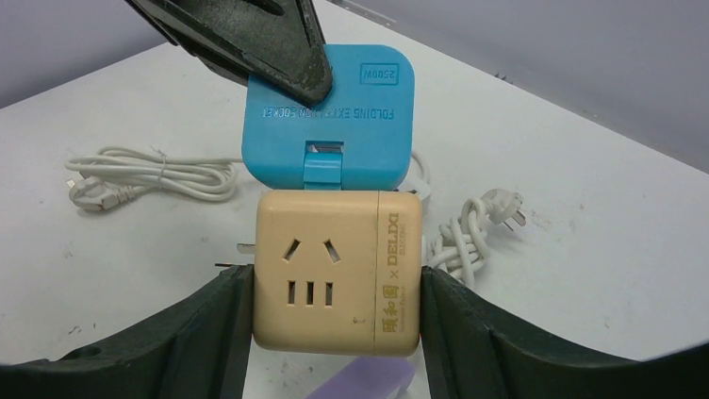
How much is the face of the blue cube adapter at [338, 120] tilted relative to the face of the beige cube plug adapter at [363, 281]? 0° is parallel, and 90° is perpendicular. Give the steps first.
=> Normal (right, down, forward): x=-0.06, y=-0.16, z=-0.99
Other normal: x=-0.06, y=-0.15, z=-0.99
Result: 1 degree
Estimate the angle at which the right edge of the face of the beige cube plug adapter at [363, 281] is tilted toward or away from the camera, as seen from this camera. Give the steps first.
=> Normal (right, down, forward): x=-0.06, y=-0.15, z=-0.99
Result: 2 degrees toward
